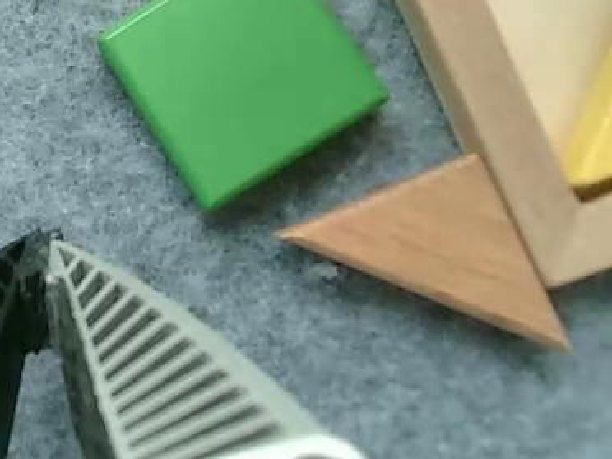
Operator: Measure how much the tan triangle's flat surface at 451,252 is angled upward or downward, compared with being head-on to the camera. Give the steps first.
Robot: Normal (right, down, forward): (0.24, 0.02, -0.97)
Result: 2° downward
